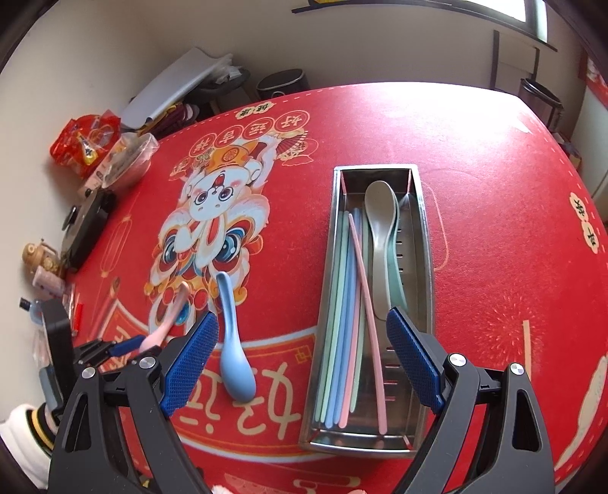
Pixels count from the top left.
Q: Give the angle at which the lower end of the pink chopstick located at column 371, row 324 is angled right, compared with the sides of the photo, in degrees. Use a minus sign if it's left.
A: 9
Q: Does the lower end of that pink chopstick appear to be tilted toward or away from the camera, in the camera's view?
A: toward the camera
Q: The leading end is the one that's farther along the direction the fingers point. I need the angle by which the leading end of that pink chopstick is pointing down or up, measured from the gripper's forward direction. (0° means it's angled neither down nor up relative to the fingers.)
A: 47° up
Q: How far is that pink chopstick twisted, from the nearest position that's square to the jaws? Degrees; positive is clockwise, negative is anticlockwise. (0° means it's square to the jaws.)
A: -6
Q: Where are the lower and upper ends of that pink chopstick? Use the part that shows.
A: column 383, row 434 and column 349, row 212
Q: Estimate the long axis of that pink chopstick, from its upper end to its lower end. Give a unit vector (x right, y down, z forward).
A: [0.08, 0.87, -0.48]
